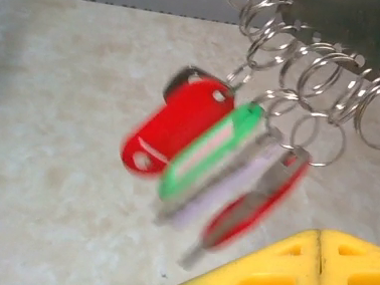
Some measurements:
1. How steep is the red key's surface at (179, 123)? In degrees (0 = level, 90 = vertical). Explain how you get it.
Normal (right, down, forward): [-0.23, 0.07, -0.97]
Up: [0.19, -0.70, -0.69]
Result: 55 degrees
